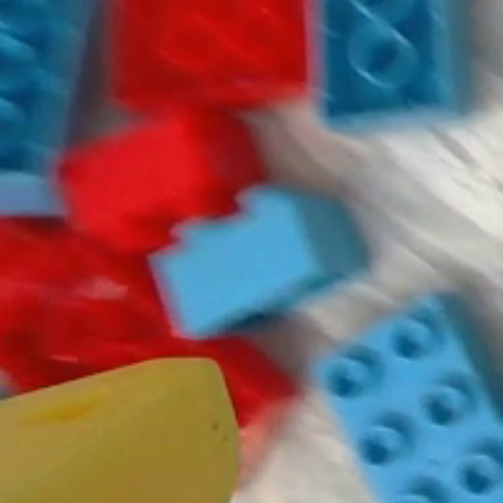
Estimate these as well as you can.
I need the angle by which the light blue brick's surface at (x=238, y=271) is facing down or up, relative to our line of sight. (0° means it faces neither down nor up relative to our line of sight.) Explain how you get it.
Normal (right, down, forward): x=-0.45, y=-0.03, z=-0.89
Result: Up by 1 degree
